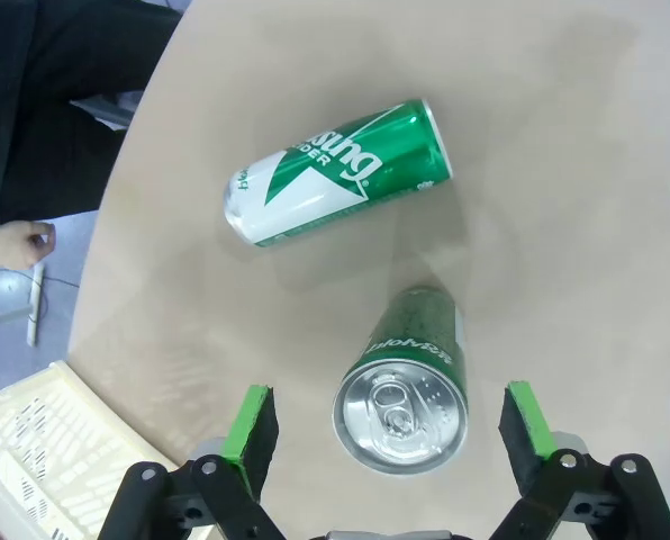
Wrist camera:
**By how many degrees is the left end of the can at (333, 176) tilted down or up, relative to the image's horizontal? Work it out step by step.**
Ends: left (228, 221); right (440, 135)
Result: down by 22 degrees

